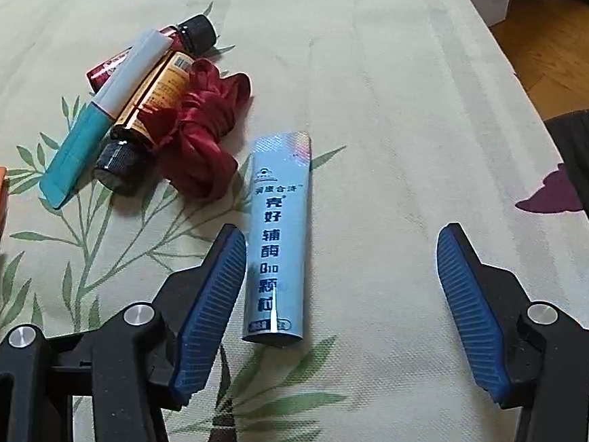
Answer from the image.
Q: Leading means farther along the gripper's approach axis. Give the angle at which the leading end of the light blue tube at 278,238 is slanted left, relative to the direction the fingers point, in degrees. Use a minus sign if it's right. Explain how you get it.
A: Ends: upper 283,131; lower 277,345
Axis, lower to upper (right, down, forward): (0.01, -0.78, 0.62)
Fingers: (0.11, -0.46, 0.88)
Result: 5
